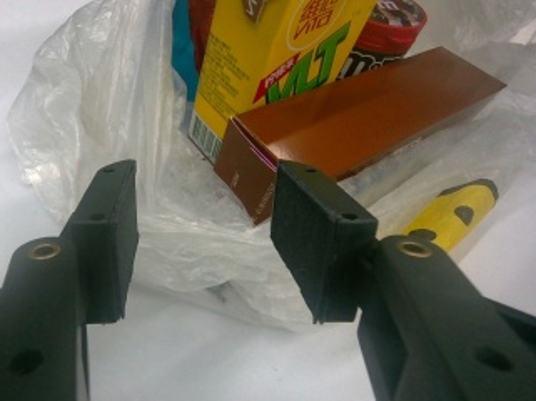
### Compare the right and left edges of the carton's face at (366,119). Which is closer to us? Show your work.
Normal (right, down, forward): x=0.33, y=-0.60, z=-0.73
Result: Left.

